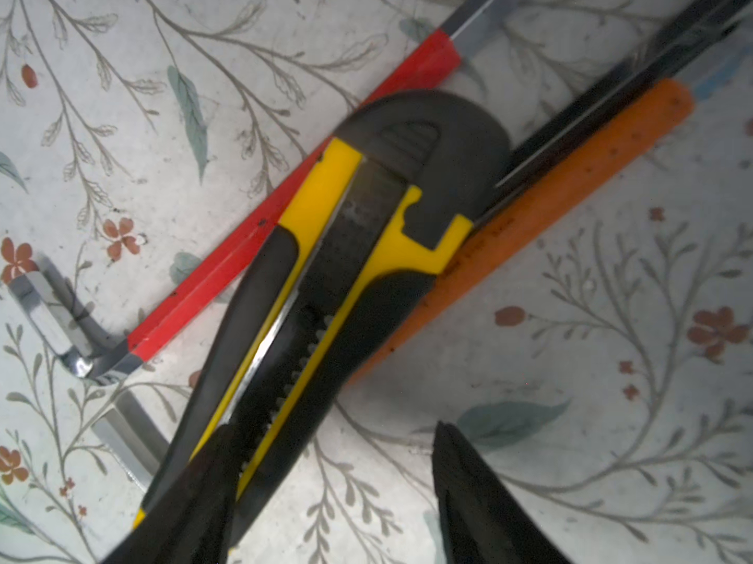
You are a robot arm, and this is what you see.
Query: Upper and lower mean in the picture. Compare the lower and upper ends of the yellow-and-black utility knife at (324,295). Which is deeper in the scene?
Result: Lower
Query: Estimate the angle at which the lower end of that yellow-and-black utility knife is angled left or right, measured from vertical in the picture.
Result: 34 degrees left
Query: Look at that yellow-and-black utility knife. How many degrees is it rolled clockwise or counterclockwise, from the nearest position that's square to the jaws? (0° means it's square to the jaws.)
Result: 35 degrees clockwise
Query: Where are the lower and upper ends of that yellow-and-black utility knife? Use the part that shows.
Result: (157,543) and (459,92)
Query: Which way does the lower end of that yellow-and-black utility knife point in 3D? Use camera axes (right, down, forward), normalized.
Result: (-0.58, 0.78, 0.22)
